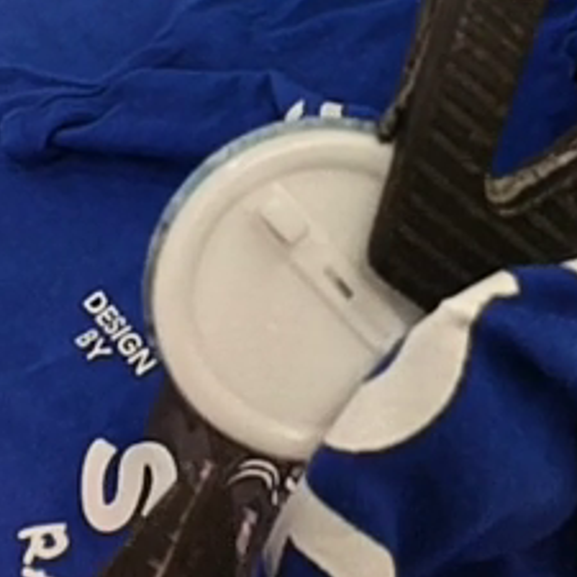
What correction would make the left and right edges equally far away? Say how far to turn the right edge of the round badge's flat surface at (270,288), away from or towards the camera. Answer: turn it 4 deg towards the camera
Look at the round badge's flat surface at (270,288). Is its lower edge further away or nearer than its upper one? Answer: further away
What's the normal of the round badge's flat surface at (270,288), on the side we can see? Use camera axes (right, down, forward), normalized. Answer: x=0.10, y=0.18, z=-0.98
